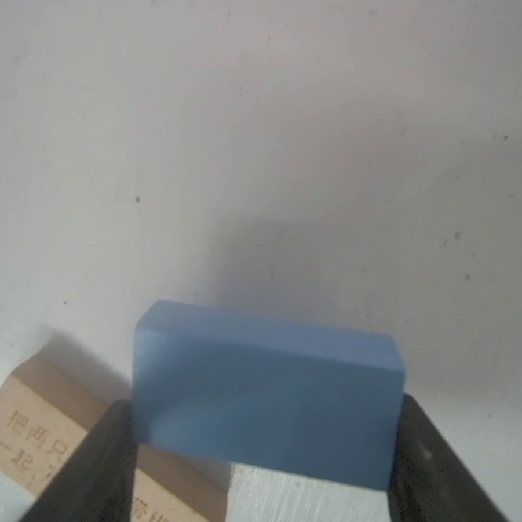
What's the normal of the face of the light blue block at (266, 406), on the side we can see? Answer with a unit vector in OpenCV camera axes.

(-0.01, 0.29, -0.96)

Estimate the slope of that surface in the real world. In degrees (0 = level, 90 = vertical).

7°

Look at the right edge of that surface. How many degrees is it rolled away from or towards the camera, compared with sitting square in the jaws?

6° towards

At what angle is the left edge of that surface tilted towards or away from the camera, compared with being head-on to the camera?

0°

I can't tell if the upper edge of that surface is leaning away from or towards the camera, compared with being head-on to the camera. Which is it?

Towards

